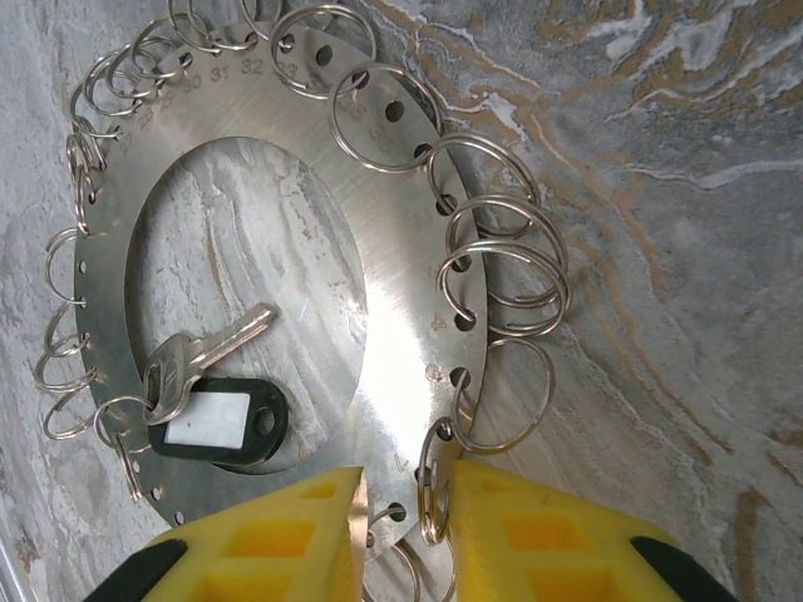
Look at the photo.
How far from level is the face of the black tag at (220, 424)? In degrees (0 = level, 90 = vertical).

18 degrees

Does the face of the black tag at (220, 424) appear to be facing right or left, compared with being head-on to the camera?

Left

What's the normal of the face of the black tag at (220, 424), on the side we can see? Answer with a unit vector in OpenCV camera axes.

x=-0.45, y=-0.25, z=-0.86

